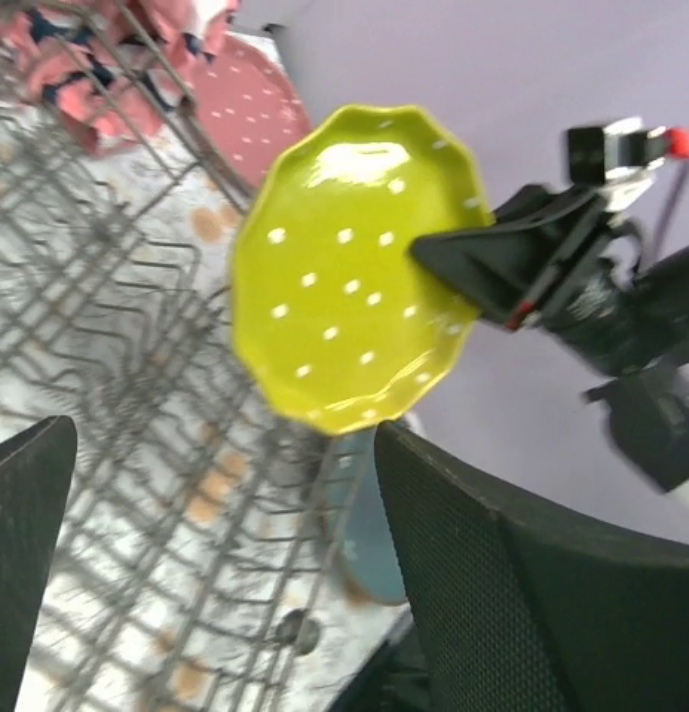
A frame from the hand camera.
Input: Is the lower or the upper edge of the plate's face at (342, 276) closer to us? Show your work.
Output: Normal (right, down, forward): (0.57, 0.24, -0.78)
Result: upper
